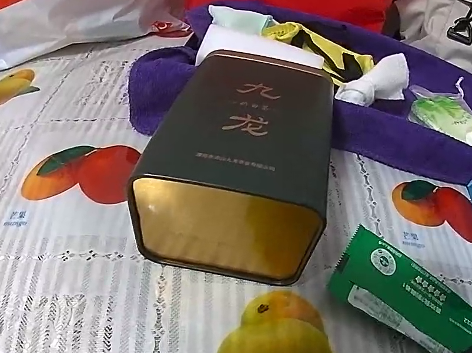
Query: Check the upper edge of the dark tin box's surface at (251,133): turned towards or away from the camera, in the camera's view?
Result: away
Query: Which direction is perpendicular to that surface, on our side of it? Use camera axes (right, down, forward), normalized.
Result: (0.10, -0.70, -0.71)
